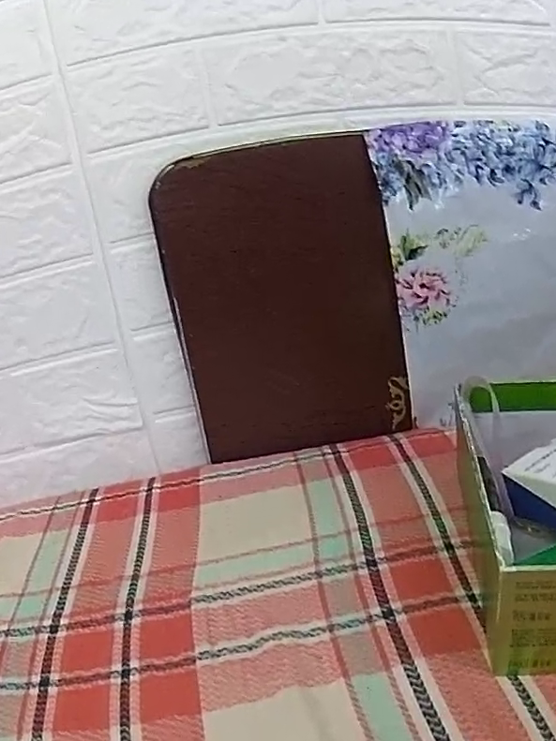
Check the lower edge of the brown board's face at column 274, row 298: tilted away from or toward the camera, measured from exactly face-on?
away
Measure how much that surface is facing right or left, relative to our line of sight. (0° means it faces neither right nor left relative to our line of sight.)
3 degrees right
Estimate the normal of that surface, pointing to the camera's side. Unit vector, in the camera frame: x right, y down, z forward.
[0.06, 0.29, -0.96]
